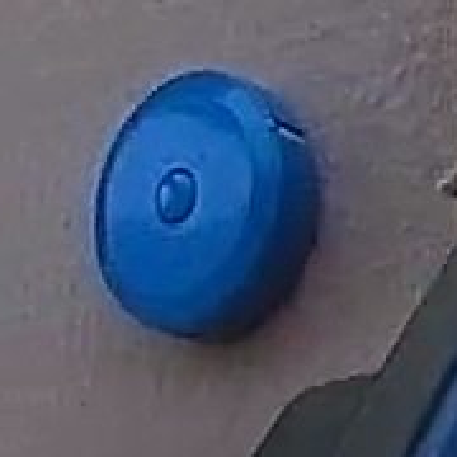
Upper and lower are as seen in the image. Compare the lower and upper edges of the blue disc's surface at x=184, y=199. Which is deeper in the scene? upper
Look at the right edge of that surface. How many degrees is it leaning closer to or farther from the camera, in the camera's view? 44° closer
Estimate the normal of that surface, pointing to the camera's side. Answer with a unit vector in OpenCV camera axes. x=-0.66, y=-0.24, z=-0.71
